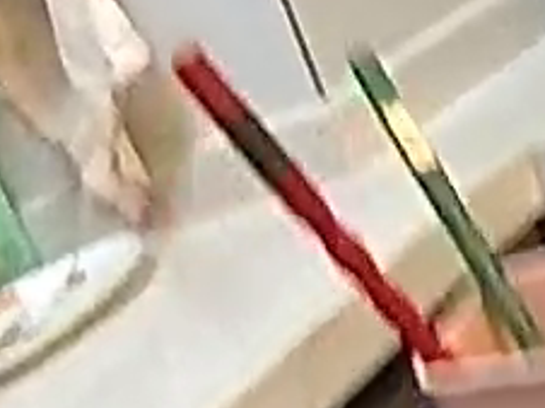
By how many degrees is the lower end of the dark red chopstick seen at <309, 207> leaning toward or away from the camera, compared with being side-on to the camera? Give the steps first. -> Ends: lower <442, 363>; upper <179, 52>
Axis, upper to lower (right, down, forward): [0.66, 0.75, 0.04]
Result: Away from the camera by 4 degrees.
